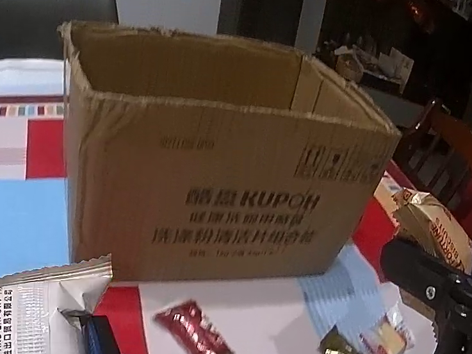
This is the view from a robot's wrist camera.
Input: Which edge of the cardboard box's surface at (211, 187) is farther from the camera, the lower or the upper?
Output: lower
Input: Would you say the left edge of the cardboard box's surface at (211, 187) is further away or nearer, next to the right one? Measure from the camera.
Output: nearer
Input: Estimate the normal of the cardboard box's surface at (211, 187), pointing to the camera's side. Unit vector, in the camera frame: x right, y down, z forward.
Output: x=0.33, y=0.61, z=-0.72
